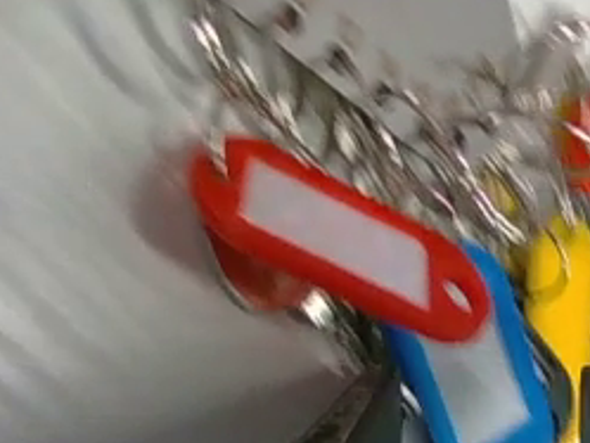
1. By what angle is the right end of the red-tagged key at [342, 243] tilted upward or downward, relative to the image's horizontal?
29° downward
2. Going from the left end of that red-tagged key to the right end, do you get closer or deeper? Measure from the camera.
Deeper
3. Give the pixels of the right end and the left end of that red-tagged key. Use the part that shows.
[484, 322] and [192, 160]
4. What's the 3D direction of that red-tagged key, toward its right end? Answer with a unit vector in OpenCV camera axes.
[0.84, 0.47, 0.27]
